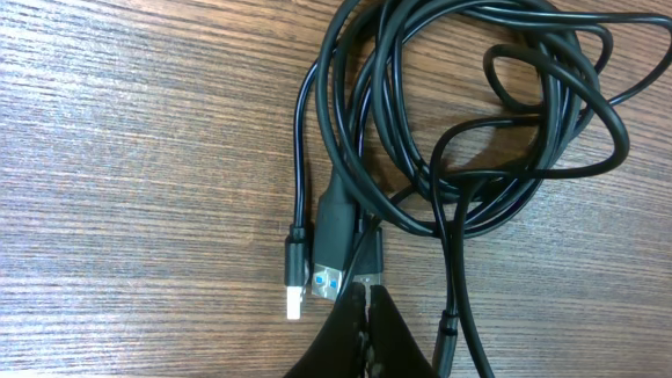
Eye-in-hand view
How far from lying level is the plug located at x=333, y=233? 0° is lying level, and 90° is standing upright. 1 degree
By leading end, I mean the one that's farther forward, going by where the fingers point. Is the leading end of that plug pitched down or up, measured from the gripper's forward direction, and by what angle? up by 69 degrees
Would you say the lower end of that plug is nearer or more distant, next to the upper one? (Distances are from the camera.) more distant
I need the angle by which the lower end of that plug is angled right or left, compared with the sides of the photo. left by 7 degrees
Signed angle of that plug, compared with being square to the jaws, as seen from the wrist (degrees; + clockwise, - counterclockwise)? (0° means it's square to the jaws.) 8
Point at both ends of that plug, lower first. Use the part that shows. x=325, y=299 and x=341, y=171
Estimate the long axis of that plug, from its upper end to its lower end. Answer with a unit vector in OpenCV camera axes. [-0.12, 0.98, 0.15]
